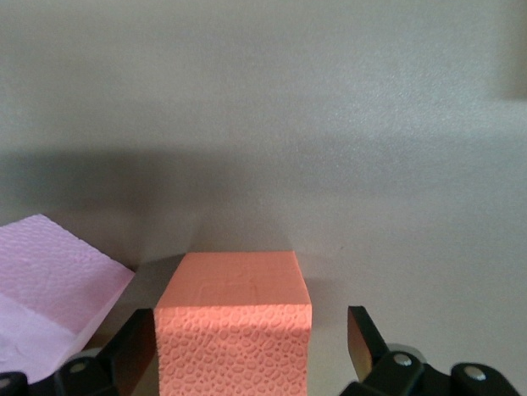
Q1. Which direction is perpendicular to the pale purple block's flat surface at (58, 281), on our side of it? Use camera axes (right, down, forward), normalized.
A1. [0.57, -0.81, -0.14]

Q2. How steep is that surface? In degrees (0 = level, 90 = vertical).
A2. 89°.

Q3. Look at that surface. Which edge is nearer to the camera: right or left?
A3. Left.

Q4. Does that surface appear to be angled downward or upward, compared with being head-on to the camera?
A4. Up.

